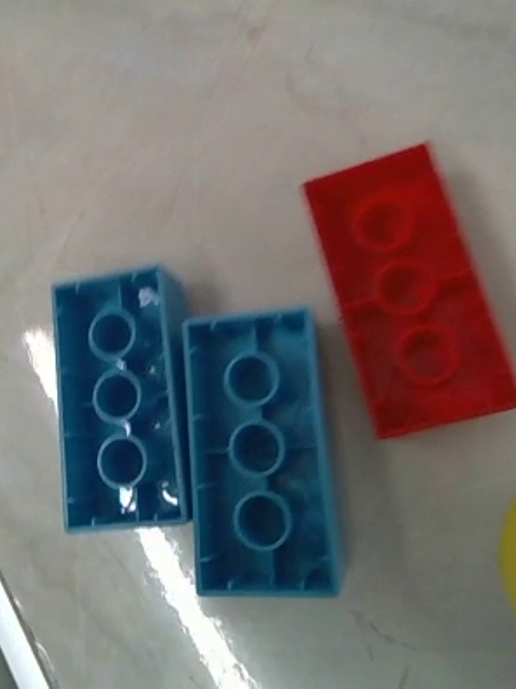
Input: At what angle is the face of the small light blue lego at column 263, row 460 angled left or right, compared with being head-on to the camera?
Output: Left by 8°
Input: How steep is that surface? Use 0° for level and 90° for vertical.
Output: 3°
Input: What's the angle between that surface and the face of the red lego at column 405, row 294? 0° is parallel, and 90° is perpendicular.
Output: 3°
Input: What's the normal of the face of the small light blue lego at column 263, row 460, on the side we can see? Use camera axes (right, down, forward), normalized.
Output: x=-0.15, y=-0.16, z=-0.98
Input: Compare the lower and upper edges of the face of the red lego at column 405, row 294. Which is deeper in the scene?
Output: Upper
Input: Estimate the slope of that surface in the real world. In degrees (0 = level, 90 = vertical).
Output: 0°
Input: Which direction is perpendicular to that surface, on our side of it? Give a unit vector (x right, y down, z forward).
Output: x=-0.20, y=-0.14, z=-0.97
